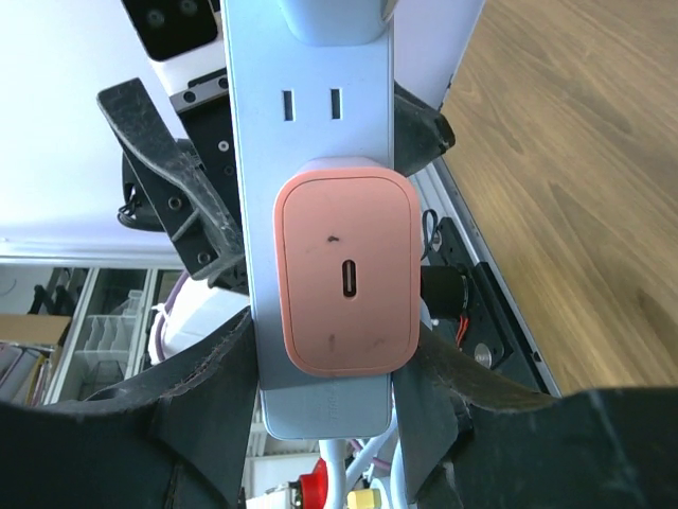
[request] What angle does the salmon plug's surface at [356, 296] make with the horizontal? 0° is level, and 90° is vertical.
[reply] 78 deg.
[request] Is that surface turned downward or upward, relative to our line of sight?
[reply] Downward.
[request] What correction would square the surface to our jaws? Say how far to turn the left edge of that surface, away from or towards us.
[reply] Turn it away from us by 1 deg.
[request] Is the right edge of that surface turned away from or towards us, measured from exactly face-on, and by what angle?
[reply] Away from us by 3 deg.
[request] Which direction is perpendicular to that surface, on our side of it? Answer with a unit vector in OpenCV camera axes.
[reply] x=0.01, y=0.31, z=-0.95
